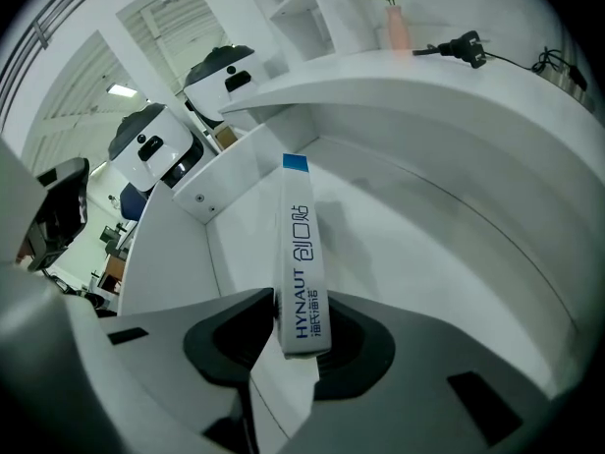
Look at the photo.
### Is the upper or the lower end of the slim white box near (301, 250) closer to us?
The lower end.

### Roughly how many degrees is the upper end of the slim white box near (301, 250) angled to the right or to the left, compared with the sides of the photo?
To the left by 3°.

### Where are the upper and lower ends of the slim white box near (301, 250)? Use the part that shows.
(295, 153) and (305, 357)

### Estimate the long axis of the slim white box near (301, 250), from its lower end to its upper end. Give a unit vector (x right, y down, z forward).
(-0.05, -0.87, 0.49)

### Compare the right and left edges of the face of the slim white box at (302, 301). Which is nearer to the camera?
The left edge.

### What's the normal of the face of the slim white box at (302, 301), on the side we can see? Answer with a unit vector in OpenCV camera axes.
(0.15, -0.52, -0.84)

